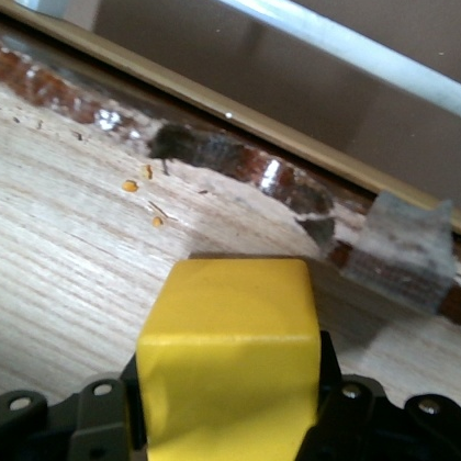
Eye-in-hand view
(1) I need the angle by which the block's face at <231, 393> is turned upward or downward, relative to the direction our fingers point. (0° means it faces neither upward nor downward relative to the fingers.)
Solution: downward by 7 degrees
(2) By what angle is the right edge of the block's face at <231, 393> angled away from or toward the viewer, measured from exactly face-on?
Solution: toward the viewer by 6 degrees
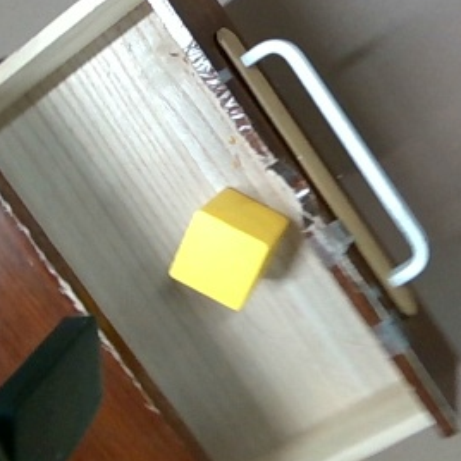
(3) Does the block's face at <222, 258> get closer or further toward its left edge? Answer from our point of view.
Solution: further
